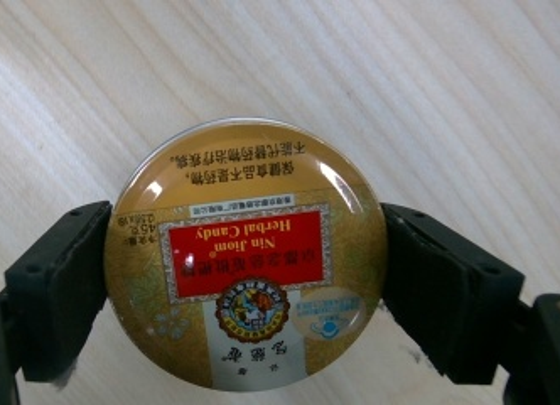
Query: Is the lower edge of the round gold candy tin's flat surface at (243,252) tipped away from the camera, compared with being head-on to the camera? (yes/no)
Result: yes
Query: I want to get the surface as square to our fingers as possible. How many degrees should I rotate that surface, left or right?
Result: turn it 3 degrees left
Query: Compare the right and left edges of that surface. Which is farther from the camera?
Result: the right edge
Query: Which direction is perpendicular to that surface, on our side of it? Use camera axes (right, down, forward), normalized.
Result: x=0.23, y=0.17, z=-0.96
